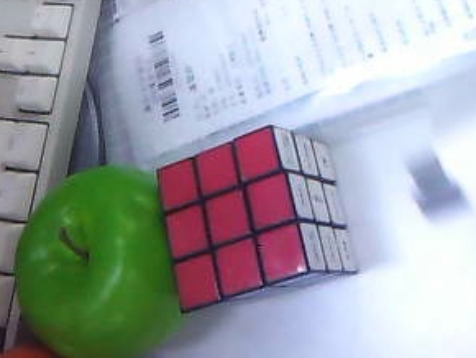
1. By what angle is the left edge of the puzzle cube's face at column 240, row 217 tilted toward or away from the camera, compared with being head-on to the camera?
Away from the camera by 28°
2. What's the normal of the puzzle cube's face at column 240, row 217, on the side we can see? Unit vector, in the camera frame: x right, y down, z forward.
(-0.47, -0.09, -0.88)
